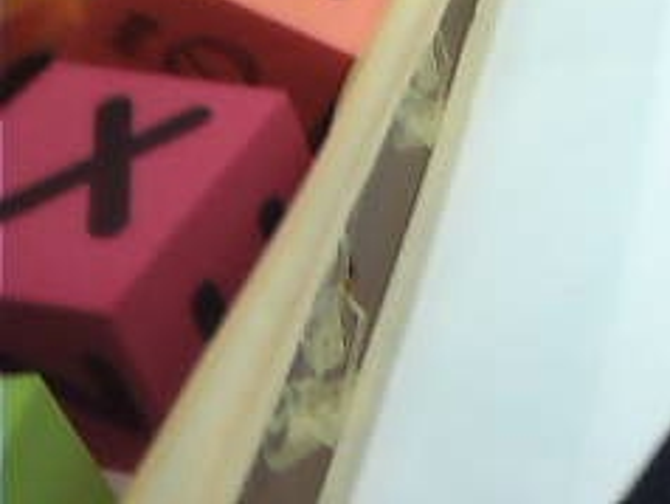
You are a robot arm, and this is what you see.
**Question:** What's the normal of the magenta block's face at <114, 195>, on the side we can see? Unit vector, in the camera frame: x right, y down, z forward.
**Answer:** x=-0.20, y=-0.67, z=-0.71

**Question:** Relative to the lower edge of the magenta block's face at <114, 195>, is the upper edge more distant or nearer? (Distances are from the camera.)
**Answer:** more distant

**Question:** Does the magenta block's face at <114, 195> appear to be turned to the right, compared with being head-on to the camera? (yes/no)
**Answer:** no

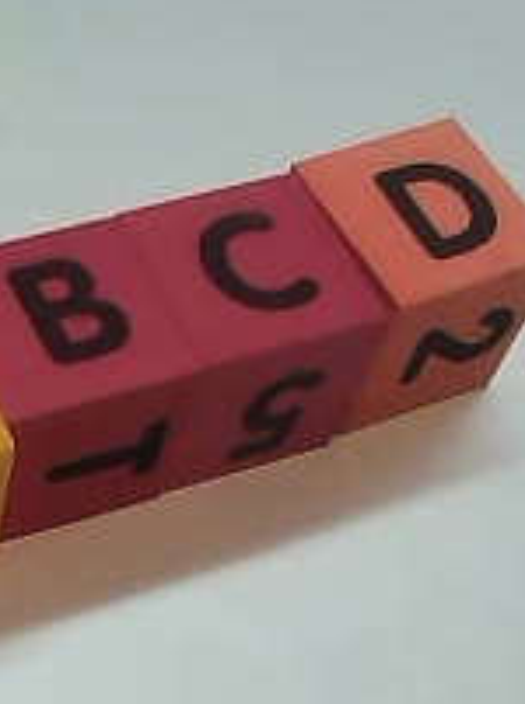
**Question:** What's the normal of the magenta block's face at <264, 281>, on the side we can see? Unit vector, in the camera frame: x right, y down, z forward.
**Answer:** x=0.24, y=-0.64, z=-0.73

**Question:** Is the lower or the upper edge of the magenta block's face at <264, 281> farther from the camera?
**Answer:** upper

